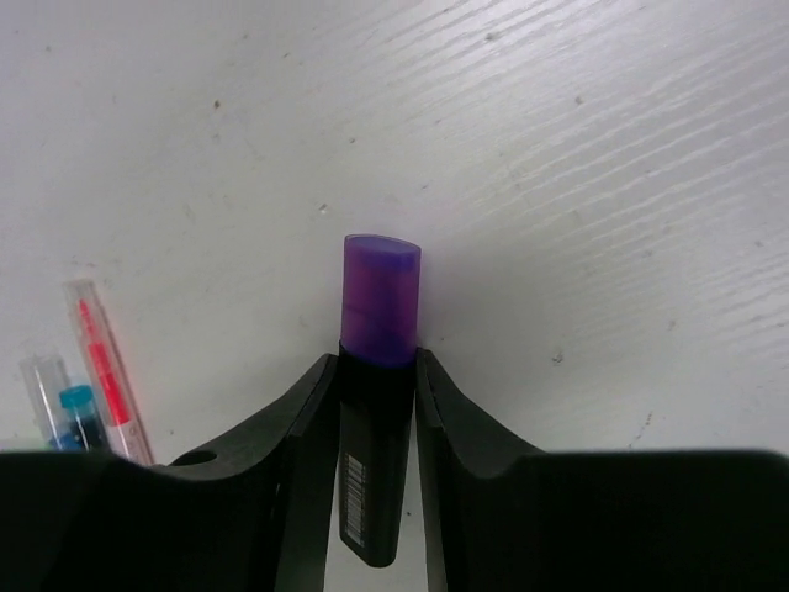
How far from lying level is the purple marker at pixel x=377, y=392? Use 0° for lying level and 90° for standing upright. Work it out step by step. Ends: upper x=382, y=236; lower x=371, y=566
Axis, lower to upper (right, down, forward): x=0.04, y=-0.97, z=-0.24
Up: x=-0.18, y=0.26, z=-0.95
Result: 2°
